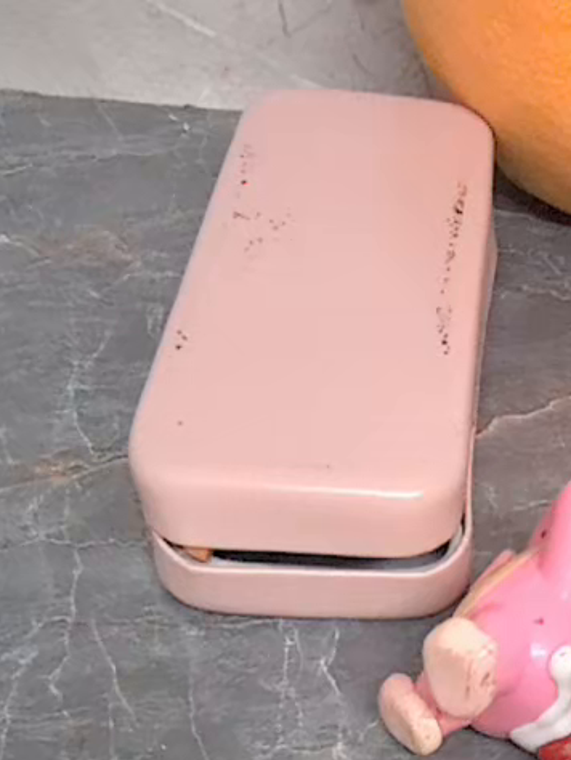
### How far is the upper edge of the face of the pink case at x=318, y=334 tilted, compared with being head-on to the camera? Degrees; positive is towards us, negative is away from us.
-61

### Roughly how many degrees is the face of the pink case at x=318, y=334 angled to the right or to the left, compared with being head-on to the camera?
Left by 6°

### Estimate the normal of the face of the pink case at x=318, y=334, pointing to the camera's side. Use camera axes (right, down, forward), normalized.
(-0.07, -0.85, -0.52)

